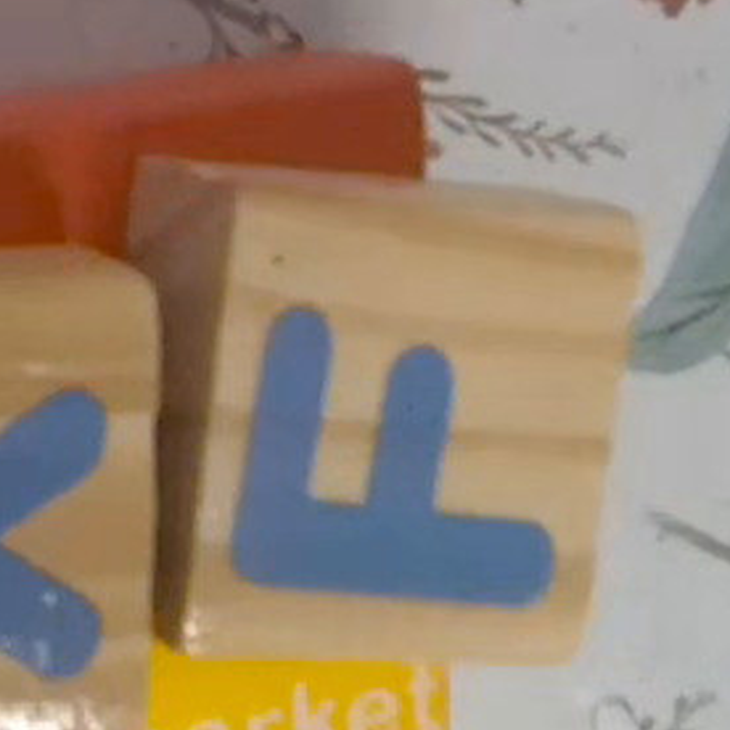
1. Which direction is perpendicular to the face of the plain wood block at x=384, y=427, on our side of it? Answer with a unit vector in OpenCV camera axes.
[0.53, 0.21, -0.82]
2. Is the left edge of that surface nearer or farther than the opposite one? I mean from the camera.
Nearer.
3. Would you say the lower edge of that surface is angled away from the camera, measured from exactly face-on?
Yes.
